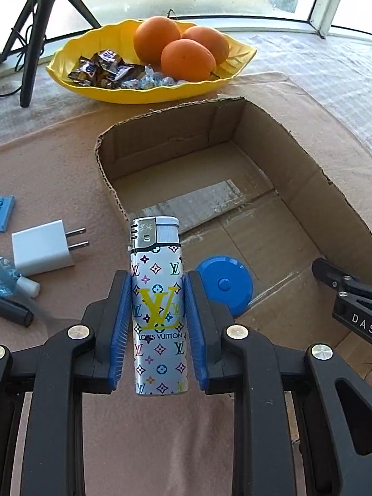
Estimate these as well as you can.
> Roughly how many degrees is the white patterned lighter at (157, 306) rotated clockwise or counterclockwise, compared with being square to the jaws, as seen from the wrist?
CCW by 4°
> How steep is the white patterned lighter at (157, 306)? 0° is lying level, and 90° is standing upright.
15°
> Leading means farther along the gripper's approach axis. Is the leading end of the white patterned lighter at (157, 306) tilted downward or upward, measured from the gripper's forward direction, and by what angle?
up by 57°
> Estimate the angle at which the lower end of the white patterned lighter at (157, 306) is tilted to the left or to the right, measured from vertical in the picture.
right by 3°
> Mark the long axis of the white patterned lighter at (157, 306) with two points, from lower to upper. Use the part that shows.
(162, 395) and (153, 216)
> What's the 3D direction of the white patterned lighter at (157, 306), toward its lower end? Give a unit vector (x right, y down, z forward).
(0.07, 0.98, -0.16)
